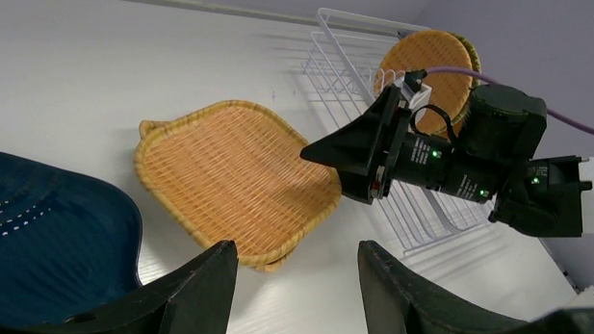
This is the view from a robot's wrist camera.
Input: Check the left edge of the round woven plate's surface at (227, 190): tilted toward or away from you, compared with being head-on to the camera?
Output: toward
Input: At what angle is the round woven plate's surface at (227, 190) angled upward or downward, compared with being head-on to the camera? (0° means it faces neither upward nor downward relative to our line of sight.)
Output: up by 33°
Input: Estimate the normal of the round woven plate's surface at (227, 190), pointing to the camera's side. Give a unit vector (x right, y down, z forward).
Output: [0.37, -0.57, -0.73]
